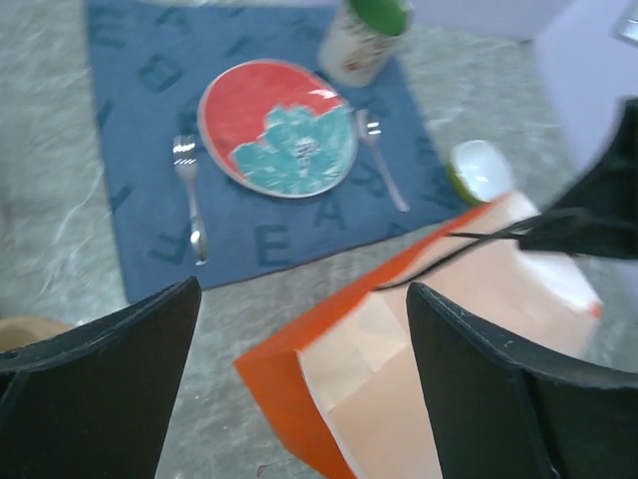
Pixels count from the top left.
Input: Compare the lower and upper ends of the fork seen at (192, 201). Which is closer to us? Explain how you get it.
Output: Ends: upper (181, 135); lower (204, 264)
Axis, lower to upper (right, down, forward): (-0.24, -0.94, 0.24)
Result: The lower end.
